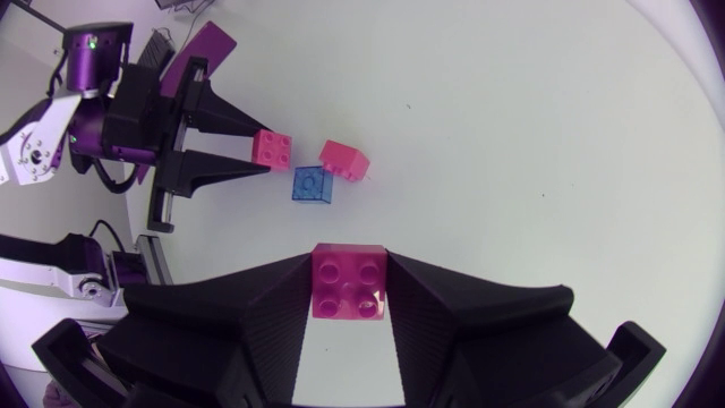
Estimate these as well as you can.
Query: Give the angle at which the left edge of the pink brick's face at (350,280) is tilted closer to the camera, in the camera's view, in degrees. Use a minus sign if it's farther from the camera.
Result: -3
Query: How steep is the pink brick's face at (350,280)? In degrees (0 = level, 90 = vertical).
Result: 19 deg
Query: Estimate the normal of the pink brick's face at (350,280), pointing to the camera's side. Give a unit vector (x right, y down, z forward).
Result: (0.00, -0.06, -1.00)
